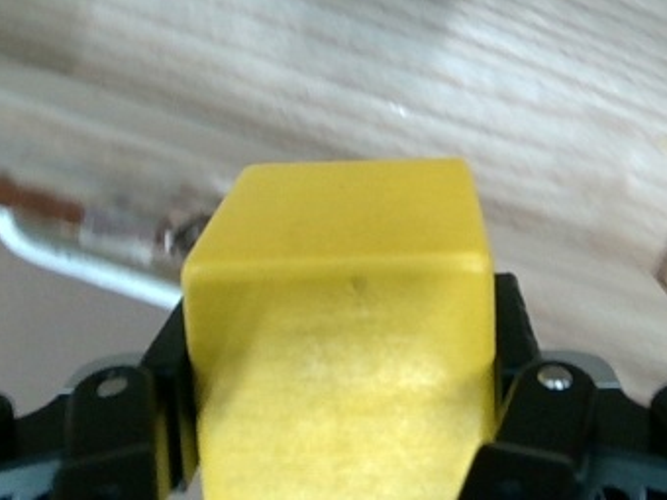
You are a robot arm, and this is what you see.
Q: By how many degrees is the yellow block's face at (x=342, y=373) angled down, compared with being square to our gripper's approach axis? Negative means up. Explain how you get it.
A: Normal (right, down, forward): [-0.10, 0.40, -0.91]
Fingers: [0.08, -0.38, 0.92]
Result: 1
